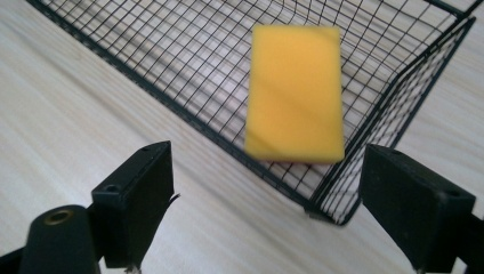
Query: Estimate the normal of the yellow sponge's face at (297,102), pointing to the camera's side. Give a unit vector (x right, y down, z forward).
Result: x=-0.08, y=-0.25, z=-0.96
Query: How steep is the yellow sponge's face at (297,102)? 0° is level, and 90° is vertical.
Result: 1 deg
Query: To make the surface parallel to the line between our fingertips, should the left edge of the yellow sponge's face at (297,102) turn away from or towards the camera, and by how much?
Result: Turn it 5 deg towards the camera
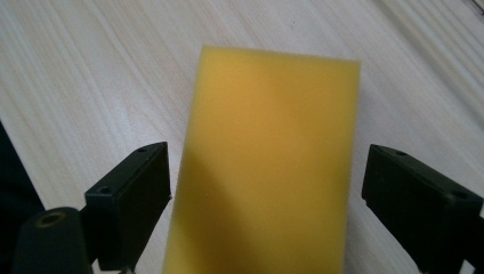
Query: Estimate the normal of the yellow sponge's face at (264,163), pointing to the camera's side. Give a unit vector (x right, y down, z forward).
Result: x=-0.06, y=-0.12, z=-0.99
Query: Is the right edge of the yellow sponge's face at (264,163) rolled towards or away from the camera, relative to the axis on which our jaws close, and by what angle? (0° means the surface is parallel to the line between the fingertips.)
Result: 4 deg towards
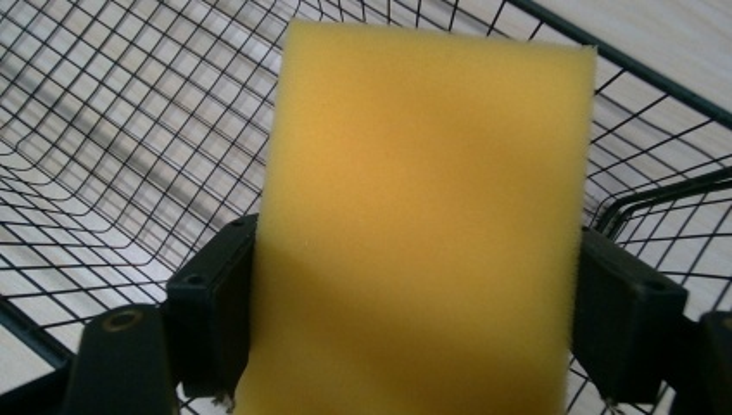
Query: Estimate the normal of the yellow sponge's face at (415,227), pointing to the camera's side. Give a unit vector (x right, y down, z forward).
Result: x=-0.04, y=0.01, z=-1.00
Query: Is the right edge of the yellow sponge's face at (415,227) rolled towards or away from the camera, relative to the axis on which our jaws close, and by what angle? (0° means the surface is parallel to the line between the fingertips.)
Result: 3 deg towards
